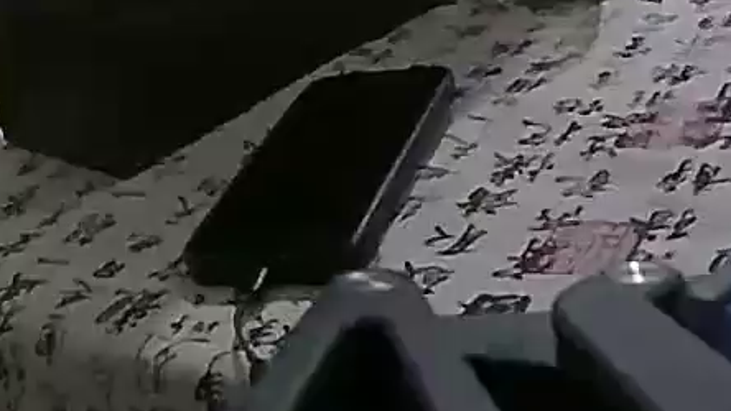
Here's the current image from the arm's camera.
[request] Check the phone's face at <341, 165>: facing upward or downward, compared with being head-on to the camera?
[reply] upward
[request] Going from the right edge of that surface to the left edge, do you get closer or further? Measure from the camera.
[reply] further
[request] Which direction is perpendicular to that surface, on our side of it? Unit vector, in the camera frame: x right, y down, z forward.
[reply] [-0.29, -0.87, -0.39]
